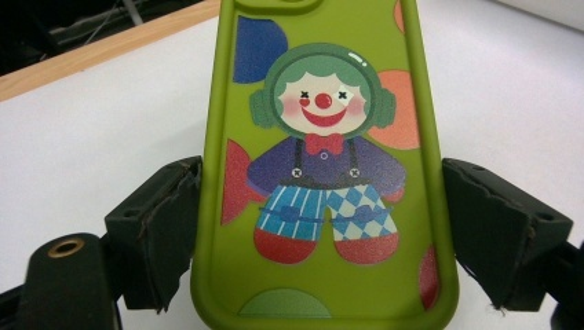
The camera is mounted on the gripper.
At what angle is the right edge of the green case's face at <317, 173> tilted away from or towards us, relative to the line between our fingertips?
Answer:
0°
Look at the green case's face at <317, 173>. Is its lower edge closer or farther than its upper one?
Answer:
closer
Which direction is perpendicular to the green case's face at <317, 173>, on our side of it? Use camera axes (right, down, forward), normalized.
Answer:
x=0.00, y=-0.31, z=-0.95
